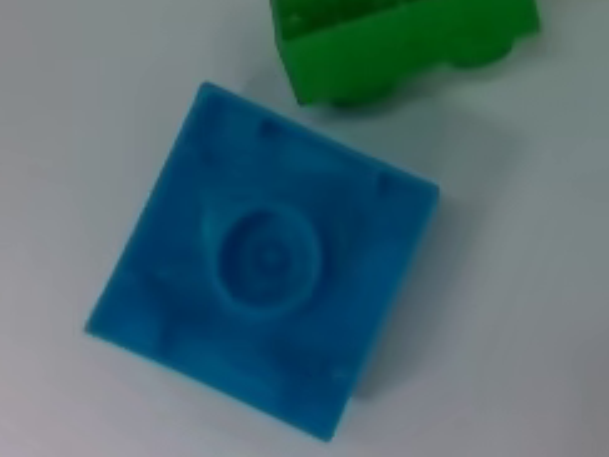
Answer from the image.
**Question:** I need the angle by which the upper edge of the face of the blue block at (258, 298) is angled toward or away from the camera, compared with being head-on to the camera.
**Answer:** Toward by 5°.

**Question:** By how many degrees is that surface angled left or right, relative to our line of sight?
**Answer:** Left by 5°.

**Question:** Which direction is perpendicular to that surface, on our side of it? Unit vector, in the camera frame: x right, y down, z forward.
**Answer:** x=-0.06, y=0.04, z=-1.00

